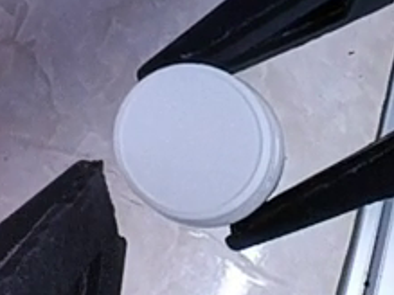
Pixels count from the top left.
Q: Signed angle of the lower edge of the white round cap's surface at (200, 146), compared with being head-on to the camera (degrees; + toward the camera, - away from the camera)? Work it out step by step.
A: Normal (right, down, forward): x=-0.09, y=-0.05, z=-0.99
Result: 3
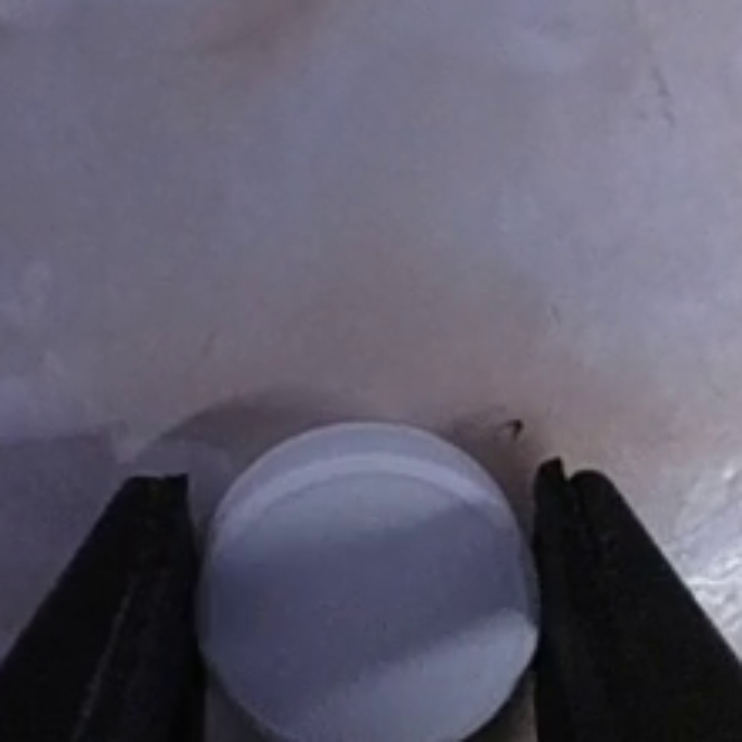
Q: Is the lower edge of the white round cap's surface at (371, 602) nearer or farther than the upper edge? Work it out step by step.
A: Normal (right, down, forward): x=0.00, y=0.10, z=-0.99
Result: Farther.
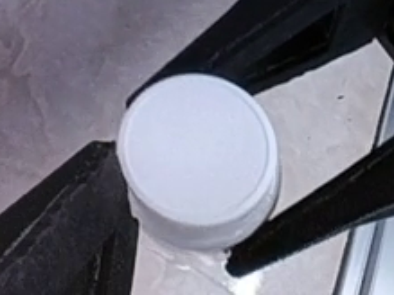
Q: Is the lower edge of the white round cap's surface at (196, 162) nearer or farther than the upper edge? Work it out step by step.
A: Normal (right, down, forward): x=-0.04, y=-0.24, z=-0.97
Result: Nearer.
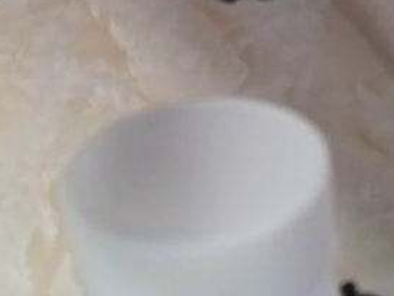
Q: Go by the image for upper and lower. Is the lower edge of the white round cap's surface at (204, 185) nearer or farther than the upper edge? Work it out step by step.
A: Normal (right, down, forward): x=-0.04, y=-0.84, z=-0.55
Result: Nearer.
